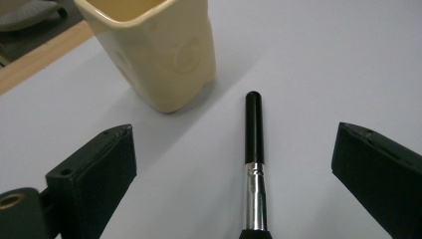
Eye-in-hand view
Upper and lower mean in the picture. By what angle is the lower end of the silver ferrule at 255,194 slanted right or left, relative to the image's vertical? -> 2 degrees right
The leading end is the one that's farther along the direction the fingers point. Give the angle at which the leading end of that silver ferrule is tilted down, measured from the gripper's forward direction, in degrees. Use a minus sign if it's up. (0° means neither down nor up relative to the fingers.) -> -41
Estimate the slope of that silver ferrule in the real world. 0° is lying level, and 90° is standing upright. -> 0 degrees
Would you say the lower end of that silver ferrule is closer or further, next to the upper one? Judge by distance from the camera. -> closer
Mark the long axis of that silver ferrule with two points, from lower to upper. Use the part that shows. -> 256,229 and 254,162
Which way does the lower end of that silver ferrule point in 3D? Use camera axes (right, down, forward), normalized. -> x=-0.07, y=0.85, z=-0.52
